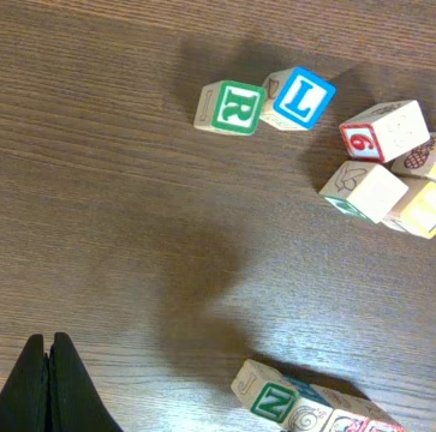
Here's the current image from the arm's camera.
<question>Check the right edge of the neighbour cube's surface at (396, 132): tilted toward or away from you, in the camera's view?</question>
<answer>Away from me.</answer>
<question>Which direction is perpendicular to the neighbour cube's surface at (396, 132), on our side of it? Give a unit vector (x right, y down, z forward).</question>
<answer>(0.39, 0.22, -0.90)</answer>
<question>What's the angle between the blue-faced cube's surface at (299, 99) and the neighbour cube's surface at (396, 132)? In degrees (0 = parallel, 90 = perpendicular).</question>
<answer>1°.</answer>
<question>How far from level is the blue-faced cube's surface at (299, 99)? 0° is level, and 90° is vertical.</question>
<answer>1°.</answer>
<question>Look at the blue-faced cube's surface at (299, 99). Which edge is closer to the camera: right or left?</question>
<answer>The left edge.</answer>
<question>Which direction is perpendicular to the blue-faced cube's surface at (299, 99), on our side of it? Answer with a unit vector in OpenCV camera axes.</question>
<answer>(0.38, 0.19, -0.90)</answer>
